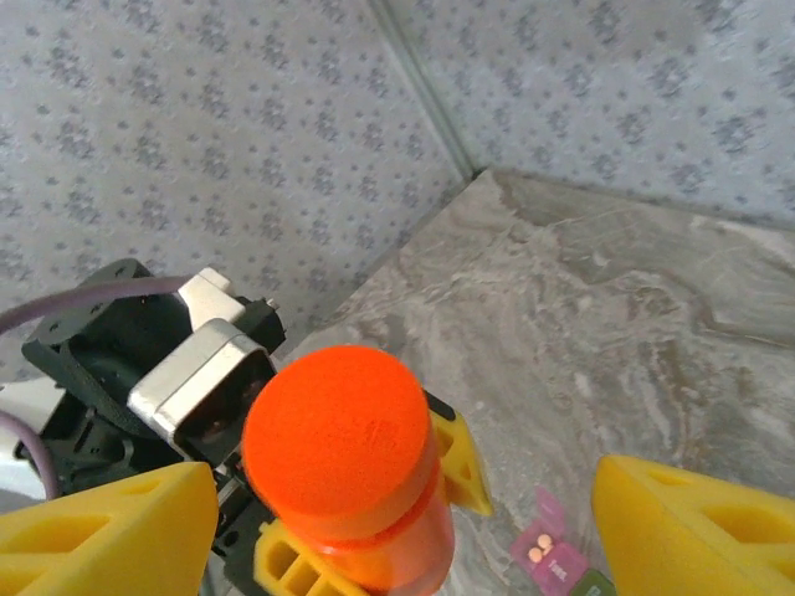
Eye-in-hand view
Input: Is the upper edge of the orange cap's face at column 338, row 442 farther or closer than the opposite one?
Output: Farther.
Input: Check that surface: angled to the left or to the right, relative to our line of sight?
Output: Left.
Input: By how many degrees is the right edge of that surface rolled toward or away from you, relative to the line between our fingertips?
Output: 5 degrees toward.
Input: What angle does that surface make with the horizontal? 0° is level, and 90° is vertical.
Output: 25 degrees.
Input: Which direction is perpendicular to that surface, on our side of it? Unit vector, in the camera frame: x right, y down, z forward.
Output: [-0.10, -0.65, -0.75]
